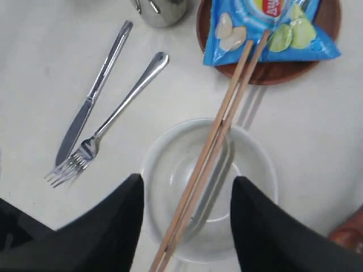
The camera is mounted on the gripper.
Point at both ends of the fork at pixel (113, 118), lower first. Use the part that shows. (55, 188) and (166, 53)
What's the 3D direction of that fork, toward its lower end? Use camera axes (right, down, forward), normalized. x=-0.63, y=0.78, z=0.04
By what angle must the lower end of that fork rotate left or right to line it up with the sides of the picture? turn it 39° right
